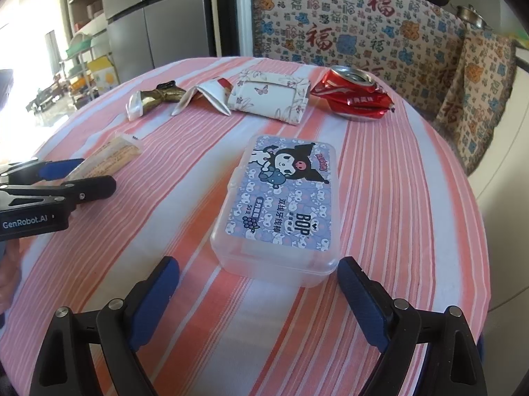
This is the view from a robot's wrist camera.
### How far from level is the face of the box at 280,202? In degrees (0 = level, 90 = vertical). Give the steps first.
Normal (right, down, forward): [0.01, -0.64, -0.77]
Up: [-0.01, -0.63, -0.77]
Result: 1 degree

